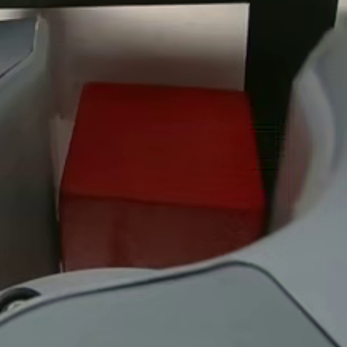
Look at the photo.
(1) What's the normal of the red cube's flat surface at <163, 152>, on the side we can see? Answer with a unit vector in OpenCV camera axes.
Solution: x=0.06, y=-0.72, z=-0.69
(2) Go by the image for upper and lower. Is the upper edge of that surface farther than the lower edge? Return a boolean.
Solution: True
